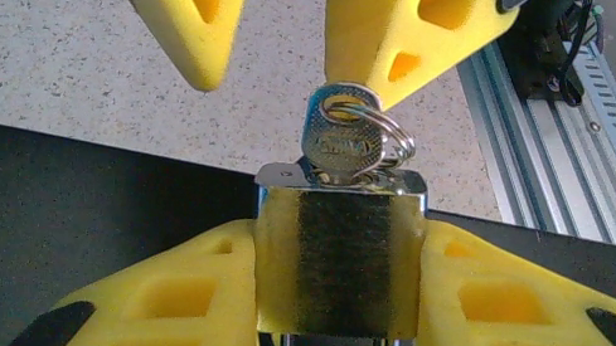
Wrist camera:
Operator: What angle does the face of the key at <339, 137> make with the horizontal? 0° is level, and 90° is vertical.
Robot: 27 degrees.
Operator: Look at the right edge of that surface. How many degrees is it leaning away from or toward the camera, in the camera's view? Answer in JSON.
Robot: {"direction": "toward", "degrees": 3}
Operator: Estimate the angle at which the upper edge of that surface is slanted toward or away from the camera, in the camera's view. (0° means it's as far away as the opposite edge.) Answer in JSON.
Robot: {"direction": "away", "degrees": 9}
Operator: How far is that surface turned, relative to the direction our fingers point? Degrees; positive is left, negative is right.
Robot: 4
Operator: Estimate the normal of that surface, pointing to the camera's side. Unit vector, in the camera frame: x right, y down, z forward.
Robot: x=-0.11, y=-0.08, z=-0.99
